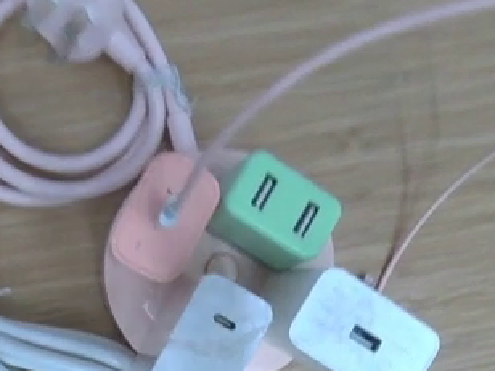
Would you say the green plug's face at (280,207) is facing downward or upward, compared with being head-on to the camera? up
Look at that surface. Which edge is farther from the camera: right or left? right
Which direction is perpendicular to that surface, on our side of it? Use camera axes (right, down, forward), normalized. [0.27, -0.22, -0.94]
